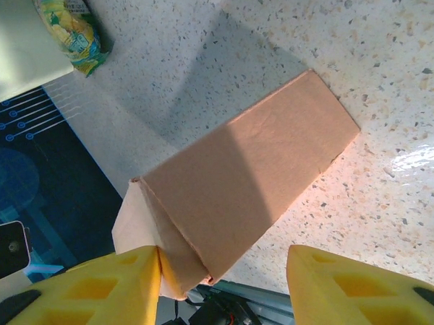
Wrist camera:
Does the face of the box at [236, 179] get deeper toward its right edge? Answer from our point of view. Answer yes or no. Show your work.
Normal (right, down, forward): [0.39, -0.27, -0.88]
Result: Yes
